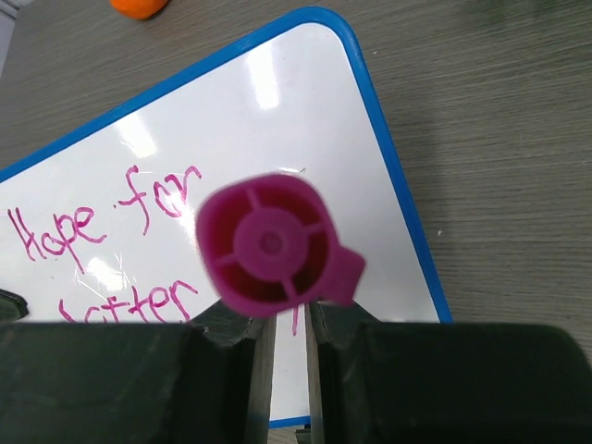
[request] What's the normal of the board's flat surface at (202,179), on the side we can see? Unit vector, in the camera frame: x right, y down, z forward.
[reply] (-0.23, 0.32, -0.92)
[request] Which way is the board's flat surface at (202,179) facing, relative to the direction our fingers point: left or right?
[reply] Left.
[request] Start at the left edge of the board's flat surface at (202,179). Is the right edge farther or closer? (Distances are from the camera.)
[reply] Closer.
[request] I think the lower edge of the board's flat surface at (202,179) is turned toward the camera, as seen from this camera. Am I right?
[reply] No.
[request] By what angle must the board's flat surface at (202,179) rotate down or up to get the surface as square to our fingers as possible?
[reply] Turn it down by 31°.
